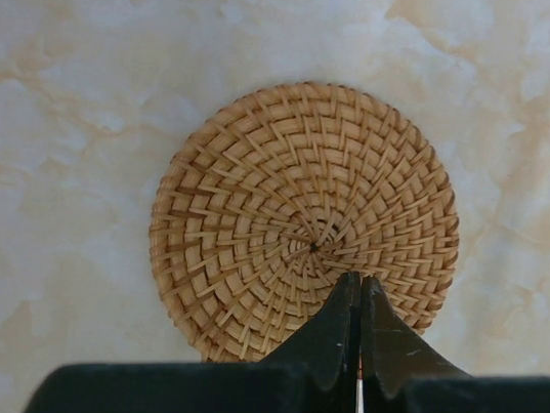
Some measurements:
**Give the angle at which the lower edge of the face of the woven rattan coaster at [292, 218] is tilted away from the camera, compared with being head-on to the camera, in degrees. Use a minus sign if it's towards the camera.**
6

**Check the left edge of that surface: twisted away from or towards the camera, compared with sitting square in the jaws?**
Towards

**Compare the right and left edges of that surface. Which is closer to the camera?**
Left

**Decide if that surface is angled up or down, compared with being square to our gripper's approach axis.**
Up

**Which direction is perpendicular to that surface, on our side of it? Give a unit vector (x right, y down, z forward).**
[0.11, 0.08, -0.99]

